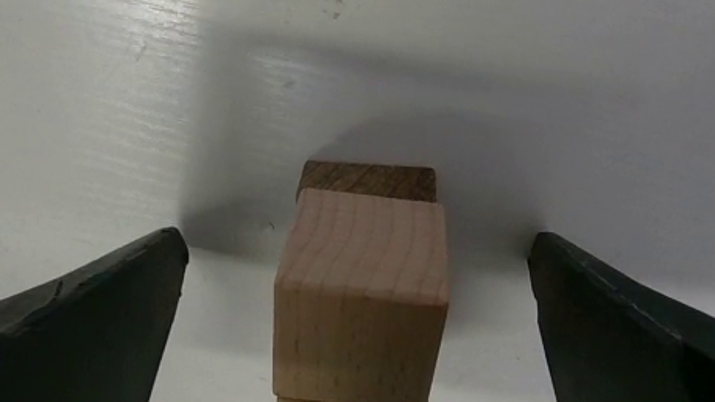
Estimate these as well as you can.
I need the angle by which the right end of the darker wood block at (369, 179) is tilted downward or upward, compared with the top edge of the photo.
6 degrees downward

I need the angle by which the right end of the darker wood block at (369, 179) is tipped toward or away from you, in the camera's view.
6 degrees toward me

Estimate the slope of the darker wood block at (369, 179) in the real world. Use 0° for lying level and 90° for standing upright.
4 degrees

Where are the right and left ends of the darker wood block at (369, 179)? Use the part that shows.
(438, 186) and (299, 172)

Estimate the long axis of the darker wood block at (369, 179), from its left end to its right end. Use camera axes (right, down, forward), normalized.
(0.99, 0.10, -0.11)

